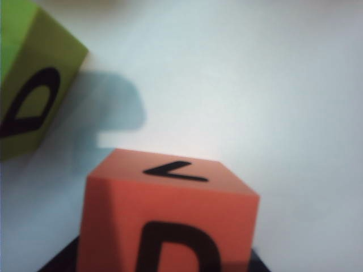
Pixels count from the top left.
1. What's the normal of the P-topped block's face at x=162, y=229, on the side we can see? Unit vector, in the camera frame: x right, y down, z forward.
x=0.12, y=0.10, z=-0.99
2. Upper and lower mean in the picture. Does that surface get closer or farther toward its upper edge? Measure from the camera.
closer
